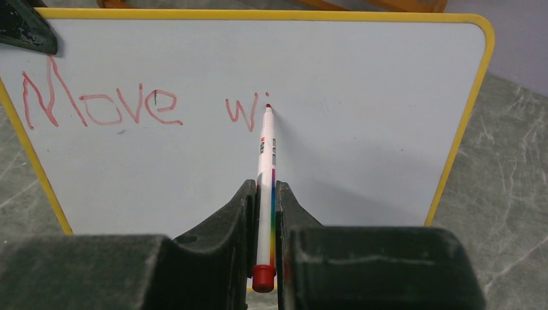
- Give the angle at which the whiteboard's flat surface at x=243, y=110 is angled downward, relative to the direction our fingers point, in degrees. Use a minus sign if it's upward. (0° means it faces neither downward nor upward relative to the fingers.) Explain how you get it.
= Normal (right, down, forward): x=0.07, y=0.48, z=-0.88
Fingers: x=0.02, y=-0.77, z=0.64
Result: -21
